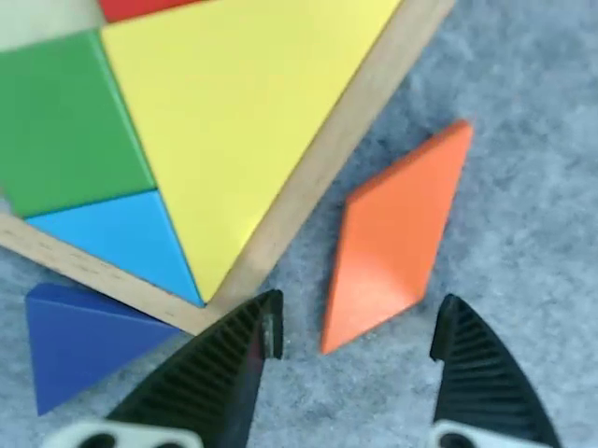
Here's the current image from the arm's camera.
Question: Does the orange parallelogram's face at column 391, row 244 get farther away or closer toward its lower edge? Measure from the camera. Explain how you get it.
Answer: Normal (right, down, forward): (0.02, 0.42, -0.91)
Result: farther away

